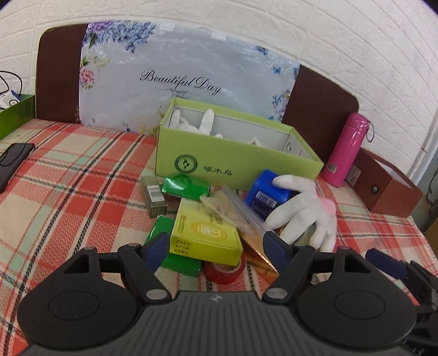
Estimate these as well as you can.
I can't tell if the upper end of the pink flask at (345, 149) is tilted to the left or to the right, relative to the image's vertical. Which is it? to the right
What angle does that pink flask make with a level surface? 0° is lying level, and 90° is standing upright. 77 degrees
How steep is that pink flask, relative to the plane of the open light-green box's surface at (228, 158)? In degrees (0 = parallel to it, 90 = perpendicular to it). 12 degrees
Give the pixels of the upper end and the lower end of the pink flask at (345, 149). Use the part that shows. (361, 115) and (328, 182)
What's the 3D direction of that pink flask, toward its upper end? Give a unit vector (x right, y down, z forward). [0.36, -0.85, -0.38]
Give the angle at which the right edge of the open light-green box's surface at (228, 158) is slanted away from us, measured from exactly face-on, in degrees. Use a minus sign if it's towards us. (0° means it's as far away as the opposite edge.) 6
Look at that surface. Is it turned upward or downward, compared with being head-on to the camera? downward
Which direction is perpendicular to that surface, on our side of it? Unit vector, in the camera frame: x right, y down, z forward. [0.06, 0.62, -0.78]
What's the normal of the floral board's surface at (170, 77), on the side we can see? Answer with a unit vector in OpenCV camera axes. [0.06, 0.56, -0.82]
